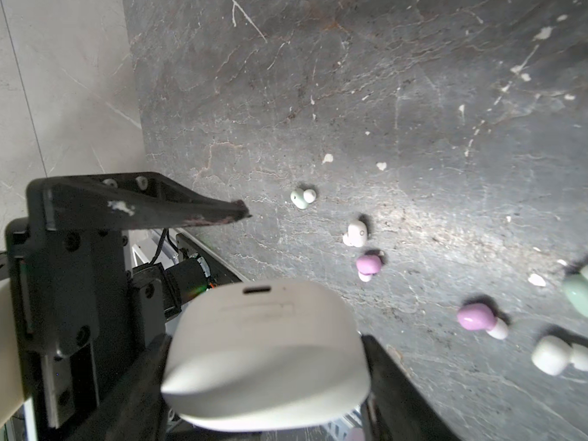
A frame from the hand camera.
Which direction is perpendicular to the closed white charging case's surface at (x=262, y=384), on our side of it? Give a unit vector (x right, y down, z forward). x=0.11, y=0.33, z=-0.94
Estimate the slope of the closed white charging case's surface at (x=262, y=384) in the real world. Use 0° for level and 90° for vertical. 50°
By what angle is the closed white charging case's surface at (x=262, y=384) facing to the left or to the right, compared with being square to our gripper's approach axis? Right by 1°
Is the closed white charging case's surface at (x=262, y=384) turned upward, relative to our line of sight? No
